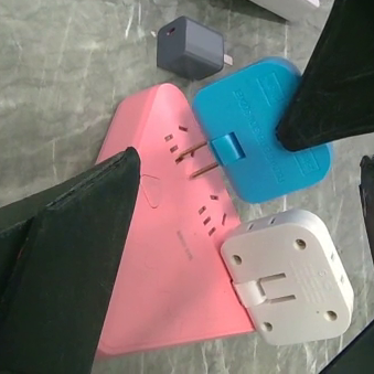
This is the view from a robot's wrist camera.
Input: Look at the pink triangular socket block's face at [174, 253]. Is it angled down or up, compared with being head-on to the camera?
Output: up
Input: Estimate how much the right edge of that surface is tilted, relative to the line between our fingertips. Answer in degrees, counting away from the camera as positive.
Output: 58
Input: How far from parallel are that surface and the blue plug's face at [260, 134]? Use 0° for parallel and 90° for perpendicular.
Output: 81 degrees
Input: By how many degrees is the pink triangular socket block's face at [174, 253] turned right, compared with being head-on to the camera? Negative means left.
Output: 48
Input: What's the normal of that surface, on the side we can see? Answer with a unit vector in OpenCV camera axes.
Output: (0.75, -0.23, -0.62)
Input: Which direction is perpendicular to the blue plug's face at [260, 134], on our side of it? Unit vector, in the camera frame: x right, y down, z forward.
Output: (-0.35, 0.40, -0.85)
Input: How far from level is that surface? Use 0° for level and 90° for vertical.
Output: 70 degrees
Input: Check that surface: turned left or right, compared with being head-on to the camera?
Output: left
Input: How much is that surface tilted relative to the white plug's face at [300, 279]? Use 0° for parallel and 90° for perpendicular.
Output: 8 degrees
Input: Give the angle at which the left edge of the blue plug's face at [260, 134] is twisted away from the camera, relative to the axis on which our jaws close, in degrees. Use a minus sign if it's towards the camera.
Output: 10
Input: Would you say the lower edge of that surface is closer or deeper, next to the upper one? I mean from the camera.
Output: deeper
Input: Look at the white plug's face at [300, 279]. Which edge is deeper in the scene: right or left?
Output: the left edge
